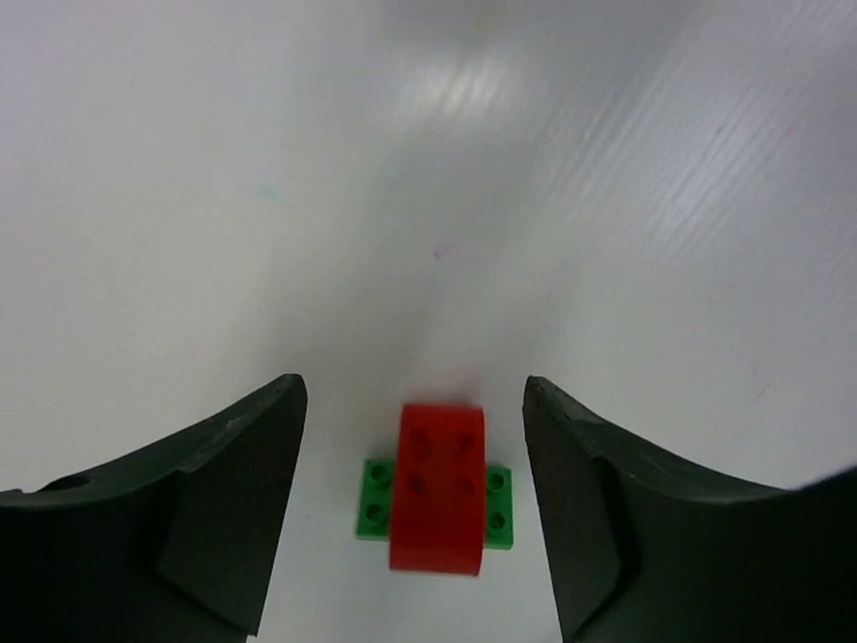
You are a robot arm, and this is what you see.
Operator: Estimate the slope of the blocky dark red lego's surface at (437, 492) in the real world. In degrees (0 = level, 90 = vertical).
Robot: 43°.
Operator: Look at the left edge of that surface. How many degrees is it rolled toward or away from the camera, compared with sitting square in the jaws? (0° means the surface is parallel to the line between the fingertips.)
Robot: Toward the camera by 4°.
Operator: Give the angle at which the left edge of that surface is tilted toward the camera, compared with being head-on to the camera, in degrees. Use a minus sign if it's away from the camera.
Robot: 4
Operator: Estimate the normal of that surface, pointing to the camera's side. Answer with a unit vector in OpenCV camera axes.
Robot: x=0.05, y=-0.42, z=-0.91
